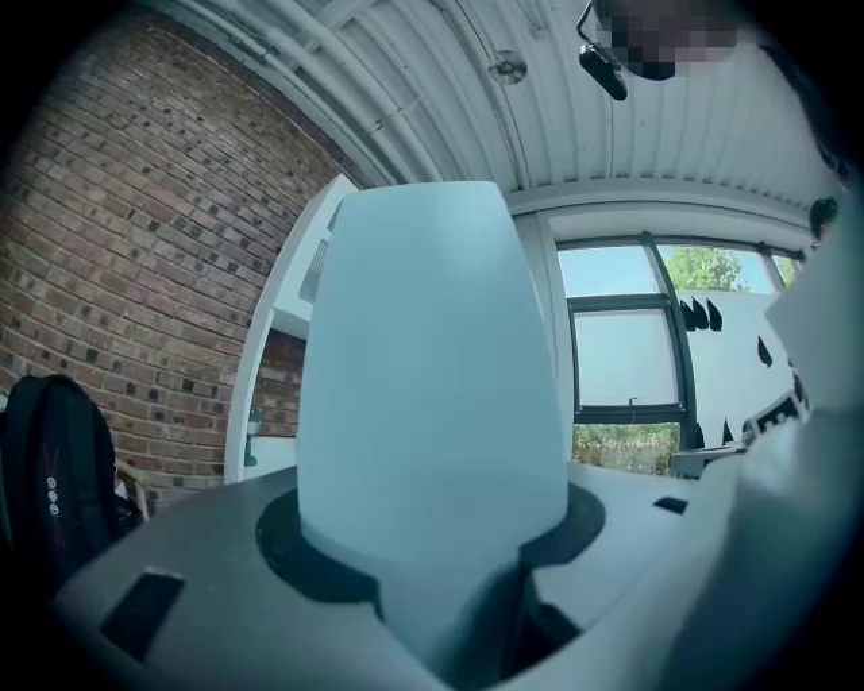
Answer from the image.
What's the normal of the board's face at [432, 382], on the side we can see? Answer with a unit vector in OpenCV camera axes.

(-0.04, -0.32, -0.95)

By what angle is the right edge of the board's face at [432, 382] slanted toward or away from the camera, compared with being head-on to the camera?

toward by 2 degrees

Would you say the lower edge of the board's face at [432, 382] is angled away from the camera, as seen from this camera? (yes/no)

no

